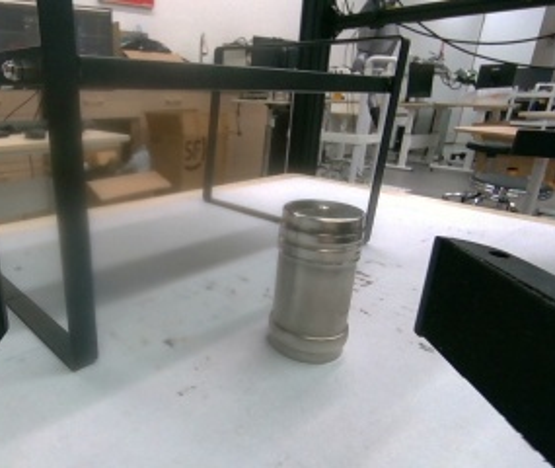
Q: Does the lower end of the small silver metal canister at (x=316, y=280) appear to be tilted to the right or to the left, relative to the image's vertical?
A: to the left
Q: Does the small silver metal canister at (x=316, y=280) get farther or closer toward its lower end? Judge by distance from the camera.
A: farther
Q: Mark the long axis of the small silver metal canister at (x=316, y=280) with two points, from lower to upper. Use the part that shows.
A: (x=303, y=361) and (x=329, y=201)
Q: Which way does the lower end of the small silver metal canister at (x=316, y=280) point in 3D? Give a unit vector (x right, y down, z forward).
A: x=-0.11, y=0.94, z=0.32
